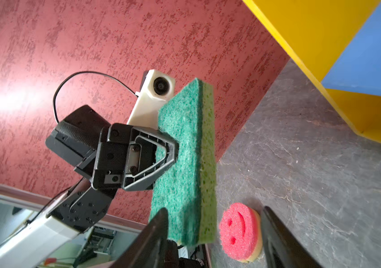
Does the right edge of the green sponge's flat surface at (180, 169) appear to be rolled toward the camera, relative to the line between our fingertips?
Yes.
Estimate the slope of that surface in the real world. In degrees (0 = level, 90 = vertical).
21°.
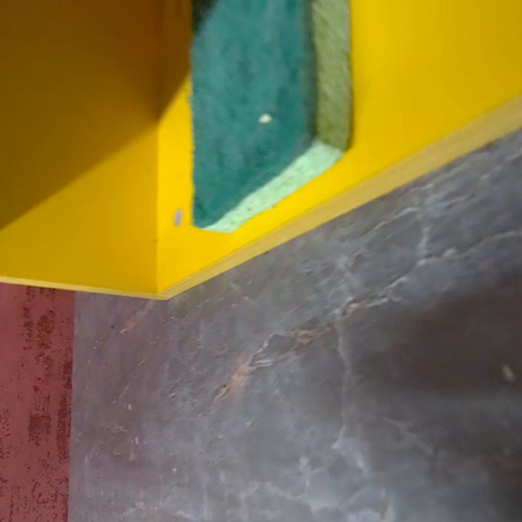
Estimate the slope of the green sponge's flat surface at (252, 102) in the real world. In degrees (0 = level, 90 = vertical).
2°.
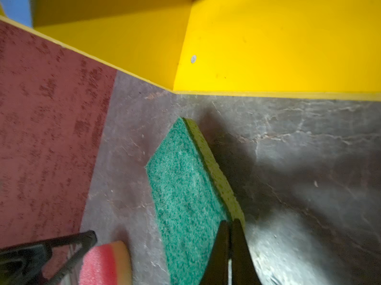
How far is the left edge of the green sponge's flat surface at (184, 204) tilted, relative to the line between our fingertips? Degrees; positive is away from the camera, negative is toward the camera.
42
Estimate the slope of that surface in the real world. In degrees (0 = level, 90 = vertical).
4°.
